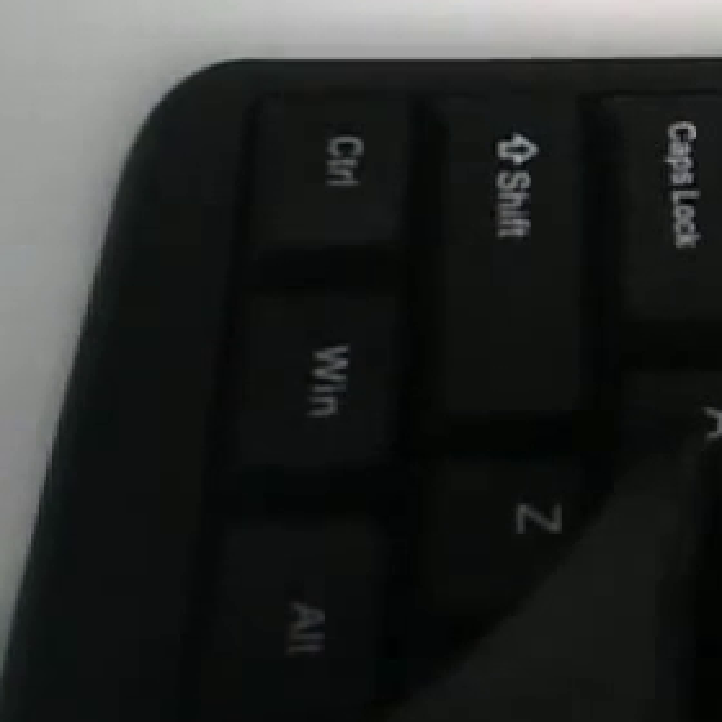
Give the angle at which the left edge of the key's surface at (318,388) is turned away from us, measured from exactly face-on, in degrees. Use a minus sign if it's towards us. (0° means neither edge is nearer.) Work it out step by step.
Normal (right, down, forward): [-0.22, -0.33, -0.92]
Result: 15
